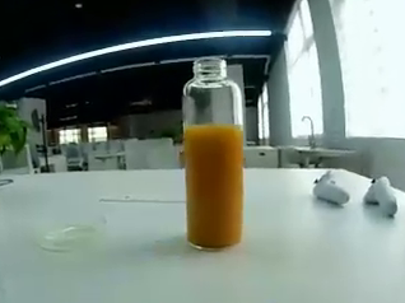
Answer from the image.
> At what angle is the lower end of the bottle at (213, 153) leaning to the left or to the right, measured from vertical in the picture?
right by 1°
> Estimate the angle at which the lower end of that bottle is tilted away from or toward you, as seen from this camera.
away by 2°
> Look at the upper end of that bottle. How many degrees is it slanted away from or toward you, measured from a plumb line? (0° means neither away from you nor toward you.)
away by 2°
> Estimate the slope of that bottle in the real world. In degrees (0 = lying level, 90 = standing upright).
88°
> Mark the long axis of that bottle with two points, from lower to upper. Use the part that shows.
(213, 248) and (209, 57)
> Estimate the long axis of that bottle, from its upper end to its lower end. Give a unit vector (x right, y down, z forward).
[0.02, 1.00, 0.02]
